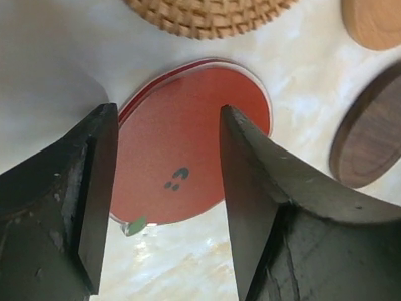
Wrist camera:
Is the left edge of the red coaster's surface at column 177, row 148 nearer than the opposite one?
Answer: Yes.
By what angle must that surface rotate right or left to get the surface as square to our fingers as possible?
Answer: Turn it 32 degrees left.
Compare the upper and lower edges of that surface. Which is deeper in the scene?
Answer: Lower.
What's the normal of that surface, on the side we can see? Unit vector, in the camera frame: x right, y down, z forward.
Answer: (0.56, 0.58, -0.60)
